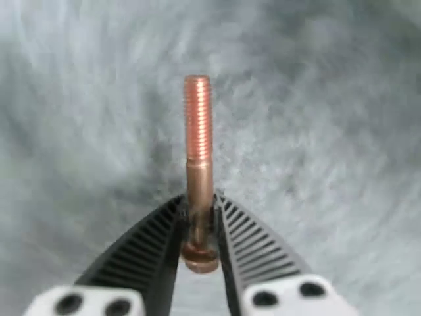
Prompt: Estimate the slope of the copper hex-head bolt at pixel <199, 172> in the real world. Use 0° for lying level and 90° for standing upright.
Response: 2°

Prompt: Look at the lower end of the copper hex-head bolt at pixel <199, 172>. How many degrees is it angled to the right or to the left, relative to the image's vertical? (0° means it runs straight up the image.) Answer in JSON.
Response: {"direction": "right", "degrees": 1}

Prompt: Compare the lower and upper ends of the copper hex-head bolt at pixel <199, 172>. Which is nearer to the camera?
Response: Upper

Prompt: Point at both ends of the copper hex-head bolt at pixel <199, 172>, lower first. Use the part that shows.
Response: <200, 272> and <198, 75>

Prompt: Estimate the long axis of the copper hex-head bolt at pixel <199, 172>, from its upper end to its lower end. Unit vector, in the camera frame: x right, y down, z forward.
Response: x=0.00, y=0.95, z=0.32

